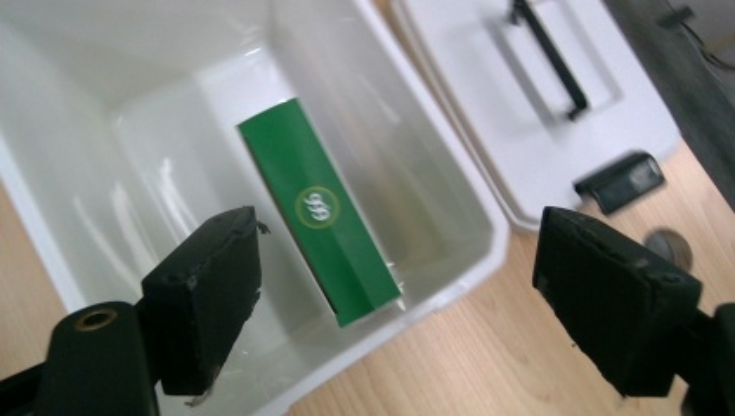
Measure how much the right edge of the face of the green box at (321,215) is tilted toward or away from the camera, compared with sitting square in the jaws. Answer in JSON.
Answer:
{"direction": "away", "degrees": 3}
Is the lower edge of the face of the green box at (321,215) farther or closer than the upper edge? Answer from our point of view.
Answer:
closer
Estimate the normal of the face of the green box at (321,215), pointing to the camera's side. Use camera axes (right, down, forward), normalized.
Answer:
[0.07, -0.16, -0.98]
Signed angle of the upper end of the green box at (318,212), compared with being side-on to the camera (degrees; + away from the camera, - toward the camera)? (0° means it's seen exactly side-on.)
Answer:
10
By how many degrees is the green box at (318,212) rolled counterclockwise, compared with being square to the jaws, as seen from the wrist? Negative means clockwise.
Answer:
33
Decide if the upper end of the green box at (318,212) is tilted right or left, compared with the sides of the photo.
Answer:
left
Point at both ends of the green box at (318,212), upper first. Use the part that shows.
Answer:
(263,112) and (373,310)
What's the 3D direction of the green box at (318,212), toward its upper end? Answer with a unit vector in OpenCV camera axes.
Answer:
[-0.50, -0.86, 0.11]
